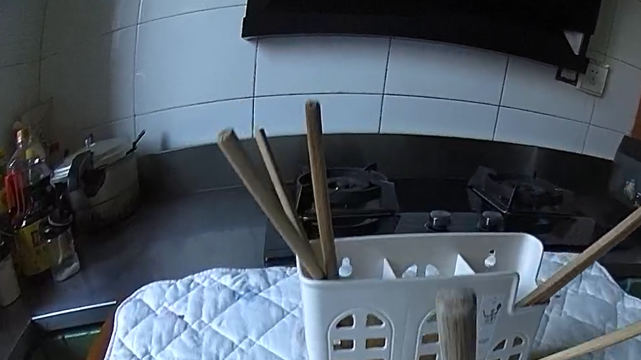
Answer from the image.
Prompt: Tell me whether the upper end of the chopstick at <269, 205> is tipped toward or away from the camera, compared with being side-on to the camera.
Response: Toward the camera.

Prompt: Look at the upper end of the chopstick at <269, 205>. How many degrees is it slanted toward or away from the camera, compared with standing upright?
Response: Toward the camera by 31 deg.

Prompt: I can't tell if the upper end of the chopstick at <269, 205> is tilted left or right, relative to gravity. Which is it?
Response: Left.

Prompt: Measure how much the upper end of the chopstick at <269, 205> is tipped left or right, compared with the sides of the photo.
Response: Left by 35 deg.

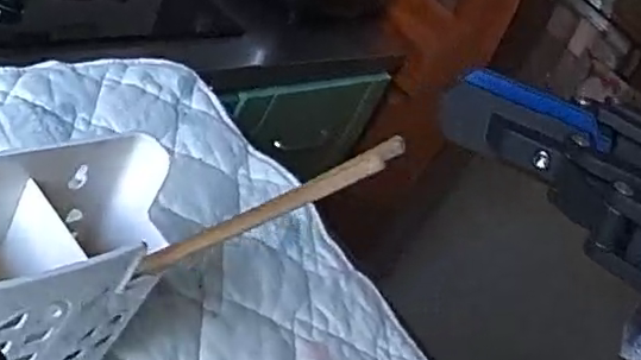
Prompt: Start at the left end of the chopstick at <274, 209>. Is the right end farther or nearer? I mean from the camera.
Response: Nearer.

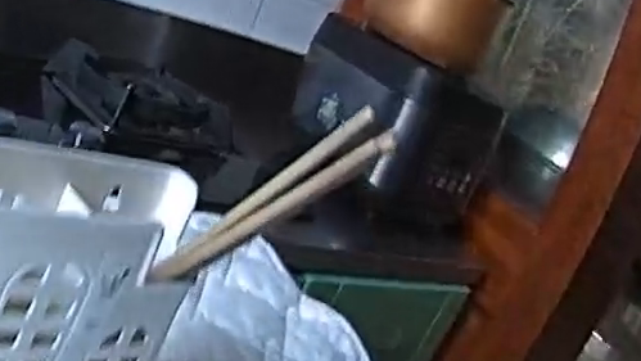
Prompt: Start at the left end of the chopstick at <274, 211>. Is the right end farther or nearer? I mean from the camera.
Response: Nearer.

